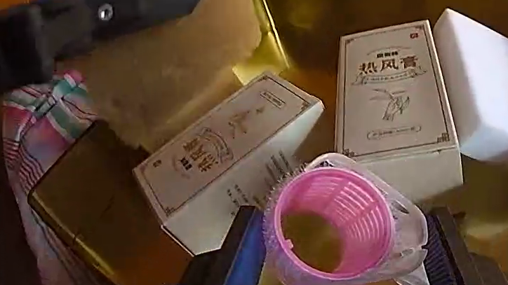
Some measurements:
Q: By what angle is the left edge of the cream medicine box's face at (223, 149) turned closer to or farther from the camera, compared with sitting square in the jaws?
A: 15 degrees farther.
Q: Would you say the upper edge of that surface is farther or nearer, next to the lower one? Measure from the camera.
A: Farther.
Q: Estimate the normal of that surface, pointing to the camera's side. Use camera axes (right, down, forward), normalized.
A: [-0.39, -0.67, -0.64]
